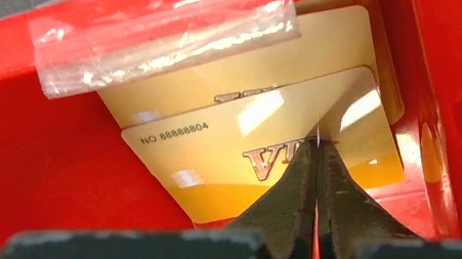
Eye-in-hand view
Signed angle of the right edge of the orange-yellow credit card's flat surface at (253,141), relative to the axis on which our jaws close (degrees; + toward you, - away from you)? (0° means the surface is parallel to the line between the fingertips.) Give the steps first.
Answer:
Normal (right, down, forward): (-0.11, 0.63, -0.77)
Line between the fingertips: (0.98, 0.00, -0.20)
Result: -3
